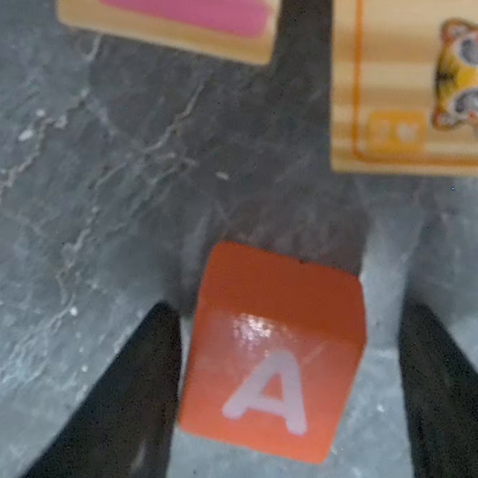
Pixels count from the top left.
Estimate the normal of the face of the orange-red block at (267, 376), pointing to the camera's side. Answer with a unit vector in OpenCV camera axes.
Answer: [-0.17, 0.58, -0.80]
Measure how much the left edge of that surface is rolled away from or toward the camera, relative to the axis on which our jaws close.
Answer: Away from the camera by 3°
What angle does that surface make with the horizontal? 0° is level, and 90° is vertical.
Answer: 3°
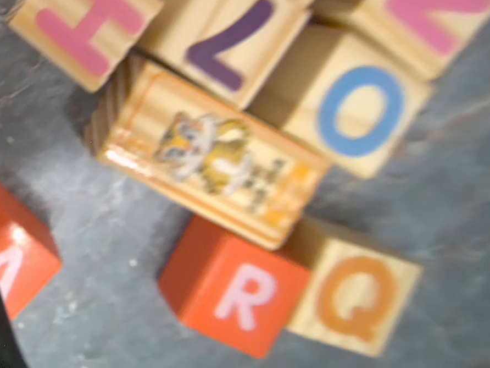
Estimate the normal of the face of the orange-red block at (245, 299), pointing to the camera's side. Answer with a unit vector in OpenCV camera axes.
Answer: [0.55, 0.41, -0.73]
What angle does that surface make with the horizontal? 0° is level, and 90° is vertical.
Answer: 1°
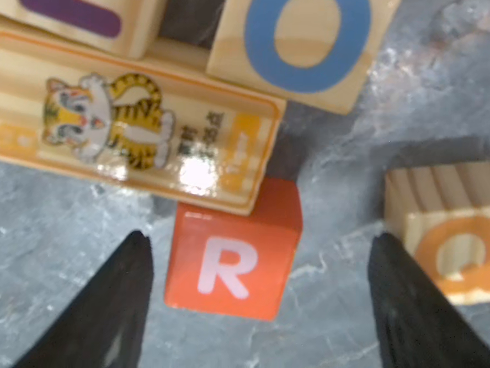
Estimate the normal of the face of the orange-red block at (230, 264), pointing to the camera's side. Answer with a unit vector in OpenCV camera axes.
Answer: [-0.04, 0.66, -0.75]
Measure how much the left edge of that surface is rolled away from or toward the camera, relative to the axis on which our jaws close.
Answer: Toward the camera by 1°
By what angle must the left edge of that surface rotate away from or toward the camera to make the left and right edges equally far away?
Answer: Turn it toward the camera by 6°
